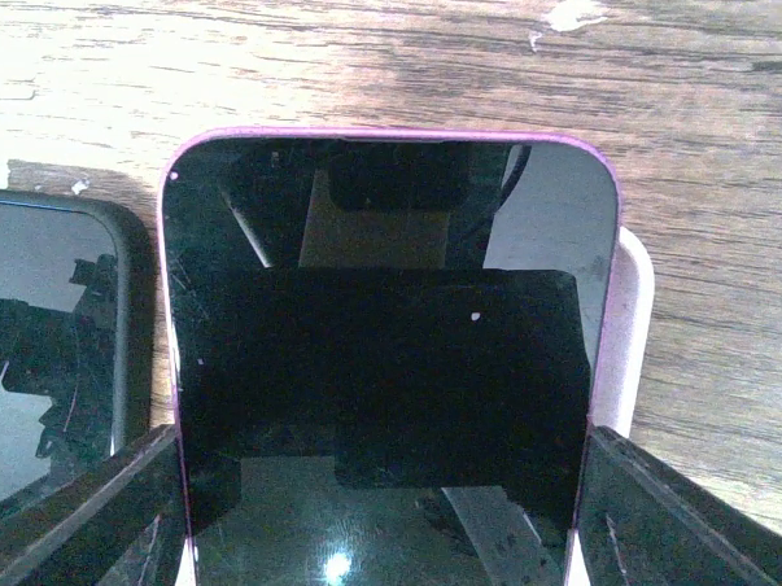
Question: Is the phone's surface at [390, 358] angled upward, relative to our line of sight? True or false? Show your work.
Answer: Normal (right, down, forward): x=0.04, y=0.25, z=-0.97
Result: false

